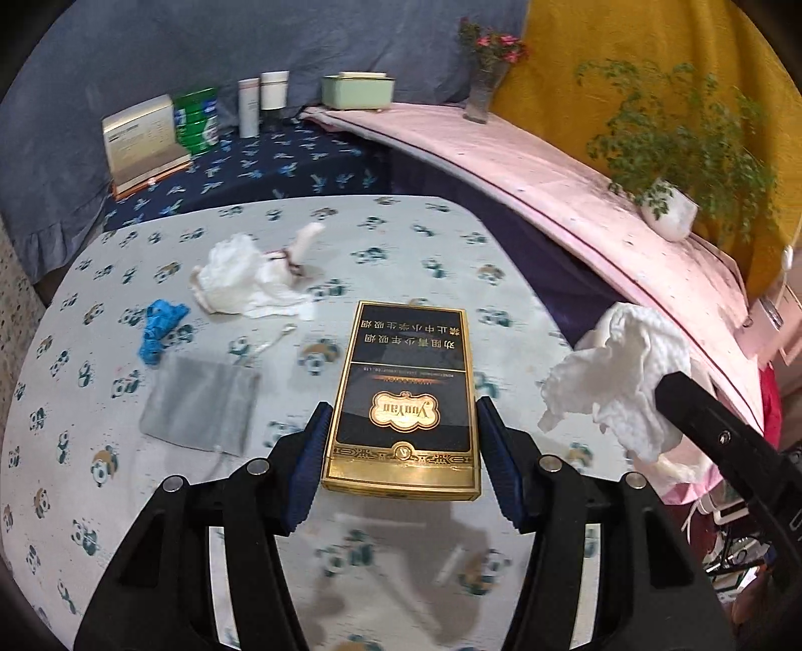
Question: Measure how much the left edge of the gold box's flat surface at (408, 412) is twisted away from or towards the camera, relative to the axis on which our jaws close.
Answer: 2° towards the camera

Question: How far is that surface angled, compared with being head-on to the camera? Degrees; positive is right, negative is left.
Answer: 4

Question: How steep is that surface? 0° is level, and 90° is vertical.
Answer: 5°

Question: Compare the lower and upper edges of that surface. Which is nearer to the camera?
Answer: the lower edge

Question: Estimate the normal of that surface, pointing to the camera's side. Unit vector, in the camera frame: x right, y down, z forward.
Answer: x=0.05, y=-0.66, z=-0.75

